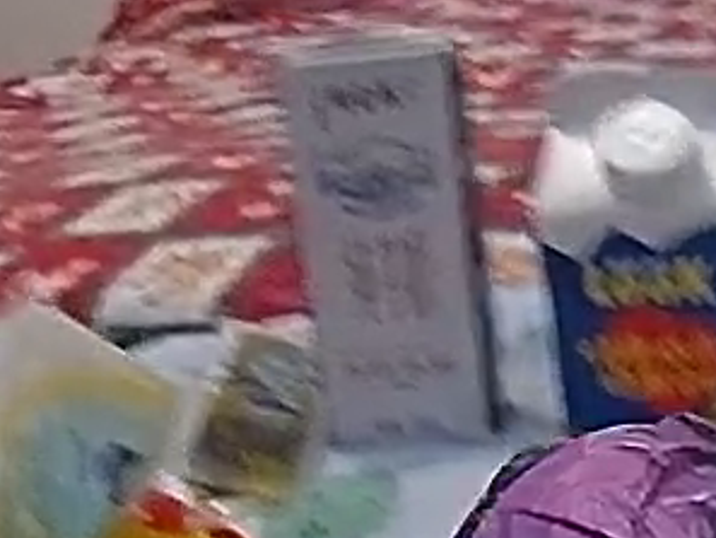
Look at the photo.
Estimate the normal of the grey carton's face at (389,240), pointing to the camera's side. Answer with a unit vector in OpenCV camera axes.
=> [-0.22, 0.26, -0.94]
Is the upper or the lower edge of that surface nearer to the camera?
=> The upper edge.
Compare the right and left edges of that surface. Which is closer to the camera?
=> The right edge.
